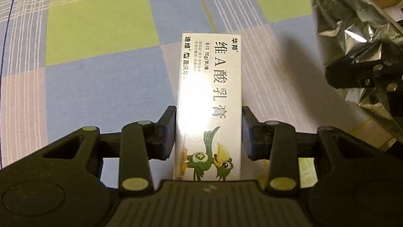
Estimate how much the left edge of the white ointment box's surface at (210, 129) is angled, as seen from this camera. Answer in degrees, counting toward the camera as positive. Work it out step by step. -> Normal (right, down, forward): (0.03, -0.26, -0.96)
Result: 4
